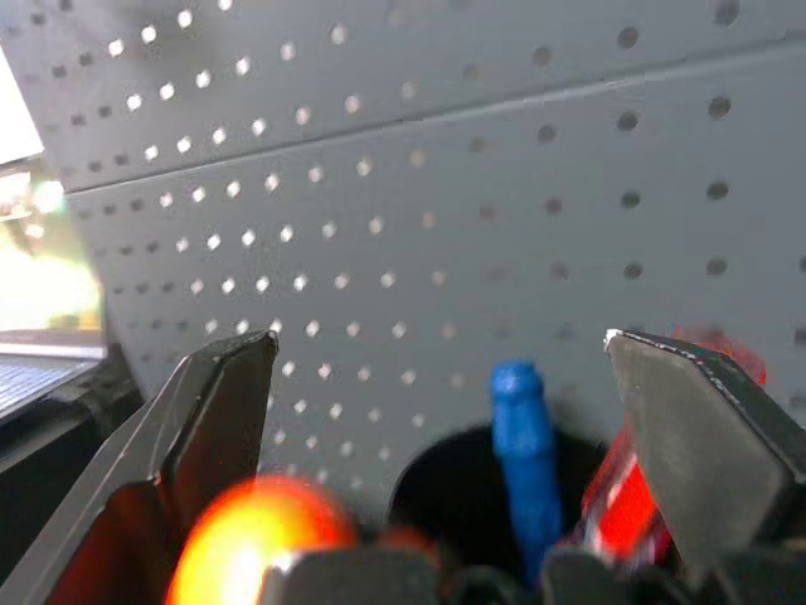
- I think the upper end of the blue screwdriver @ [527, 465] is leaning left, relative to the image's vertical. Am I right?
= yes
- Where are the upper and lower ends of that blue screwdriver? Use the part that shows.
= [510, 361] and [545, 583]
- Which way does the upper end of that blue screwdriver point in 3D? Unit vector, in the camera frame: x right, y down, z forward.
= x=-0.16, y=-0.99, z=0.02
